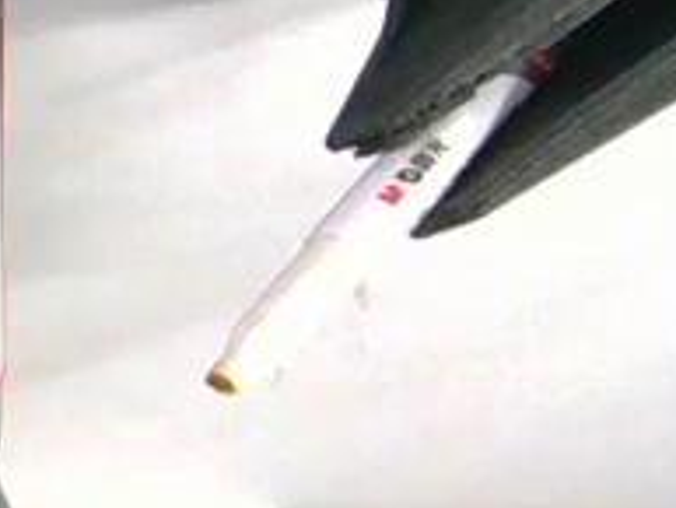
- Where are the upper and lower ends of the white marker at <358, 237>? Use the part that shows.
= <514, 70> and <217, 390>
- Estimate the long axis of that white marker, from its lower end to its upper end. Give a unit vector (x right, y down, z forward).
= [0.52, -0.68, 0.52]
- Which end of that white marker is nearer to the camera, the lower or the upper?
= the lower end
